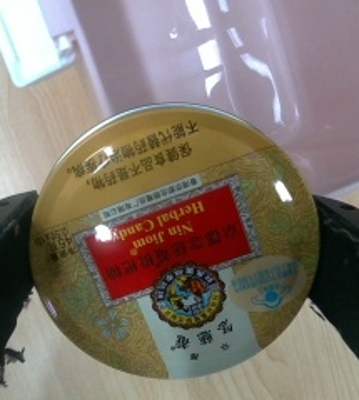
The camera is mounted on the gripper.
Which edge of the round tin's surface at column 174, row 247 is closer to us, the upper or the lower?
the upper edge

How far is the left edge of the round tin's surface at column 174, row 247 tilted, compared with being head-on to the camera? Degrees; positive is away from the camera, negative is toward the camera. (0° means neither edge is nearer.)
-6

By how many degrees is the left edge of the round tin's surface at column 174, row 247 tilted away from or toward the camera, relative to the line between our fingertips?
1 deg away from the camera

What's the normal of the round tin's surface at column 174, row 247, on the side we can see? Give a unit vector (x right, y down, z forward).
(0.11, 0.18, -0.98)

